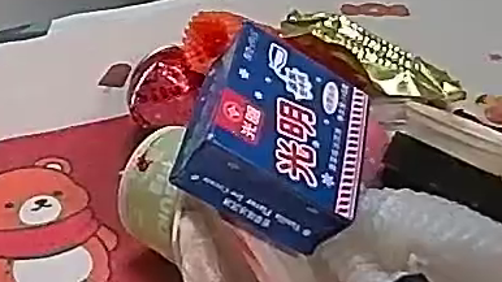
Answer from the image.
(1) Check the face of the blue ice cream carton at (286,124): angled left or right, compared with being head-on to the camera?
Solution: right
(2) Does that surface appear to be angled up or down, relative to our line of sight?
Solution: up
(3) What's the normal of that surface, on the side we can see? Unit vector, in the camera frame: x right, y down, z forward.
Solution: x=0.53, y=-0.49, z=-0.69
